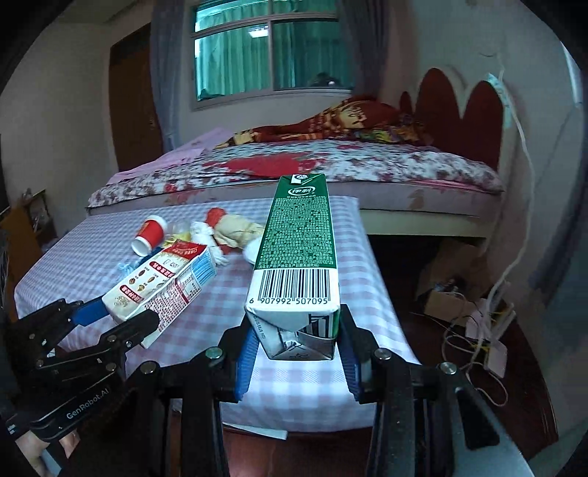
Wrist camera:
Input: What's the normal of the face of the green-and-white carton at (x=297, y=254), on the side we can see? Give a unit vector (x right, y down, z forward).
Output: x=-0.08, y=-0.77, z=-0.63
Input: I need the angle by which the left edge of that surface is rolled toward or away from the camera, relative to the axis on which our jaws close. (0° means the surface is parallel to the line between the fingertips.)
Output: away from the camera by 4 deg
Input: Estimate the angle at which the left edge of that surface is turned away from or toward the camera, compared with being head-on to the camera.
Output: away from the camera by 6 deg
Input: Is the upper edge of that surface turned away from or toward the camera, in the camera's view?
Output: away from the camera
